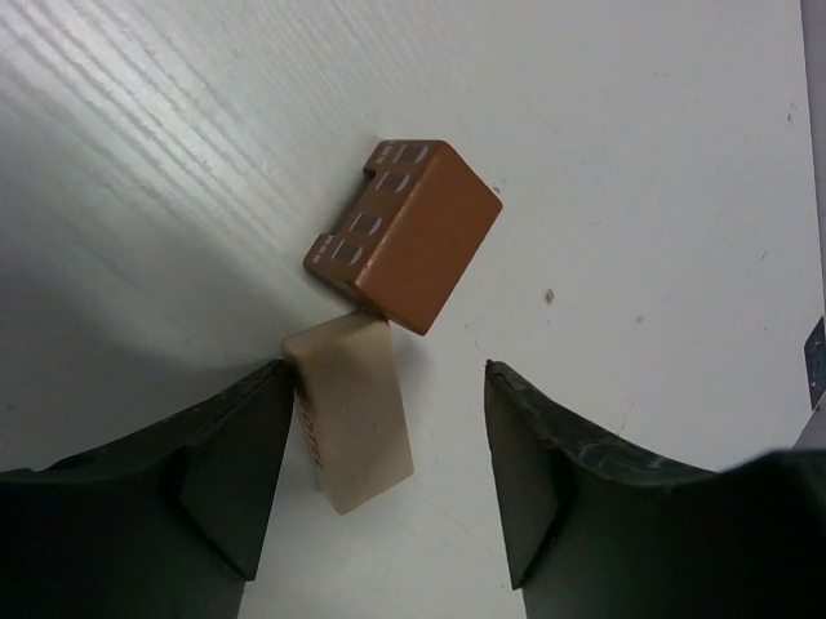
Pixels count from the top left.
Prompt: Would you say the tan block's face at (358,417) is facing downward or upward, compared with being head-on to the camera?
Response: Down.

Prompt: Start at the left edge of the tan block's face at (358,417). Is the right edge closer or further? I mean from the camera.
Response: Further.

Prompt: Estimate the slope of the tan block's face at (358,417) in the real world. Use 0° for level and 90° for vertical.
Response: 1 deg.

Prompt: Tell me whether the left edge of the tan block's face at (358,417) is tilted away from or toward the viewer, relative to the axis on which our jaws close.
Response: Toward.

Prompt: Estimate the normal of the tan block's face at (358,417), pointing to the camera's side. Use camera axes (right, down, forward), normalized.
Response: x=0.55, y=0.25, z=-0.80

